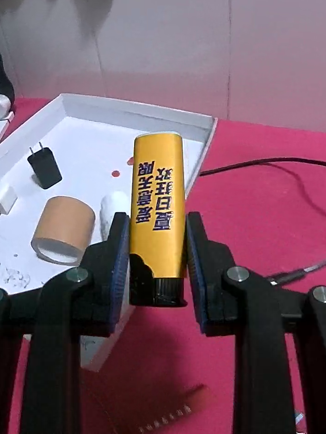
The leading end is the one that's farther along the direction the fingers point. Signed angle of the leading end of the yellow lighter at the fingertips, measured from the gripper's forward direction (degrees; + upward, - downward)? 44
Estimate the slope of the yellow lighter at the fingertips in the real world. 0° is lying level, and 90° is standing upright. 18 deg.
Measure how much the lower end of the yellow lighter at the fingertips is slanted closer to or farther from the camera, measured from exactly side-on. Closer by 18 deg.
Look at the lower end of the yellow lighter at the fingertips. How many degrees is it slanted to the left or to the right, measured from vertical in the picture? Left by 2 deg.
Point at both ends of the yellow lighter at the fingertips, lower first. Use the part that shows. (154, 306) and (159, 132)
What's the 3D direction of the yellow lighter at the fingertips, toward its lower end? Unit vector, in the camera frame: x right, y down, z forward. [-0.02, 0.96, -0.29]
